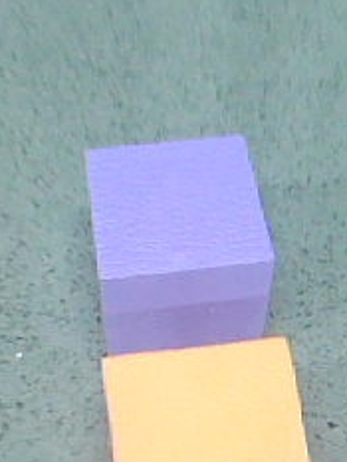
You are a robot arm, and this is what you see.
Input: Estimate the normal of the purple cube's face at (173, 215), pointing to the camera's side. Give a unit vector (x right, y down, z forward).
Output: [-0.01, -0.62, -0.79]
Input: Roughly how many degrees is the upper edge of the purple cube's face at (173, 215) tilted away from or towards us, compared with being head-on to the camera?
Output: Away from us by 39°
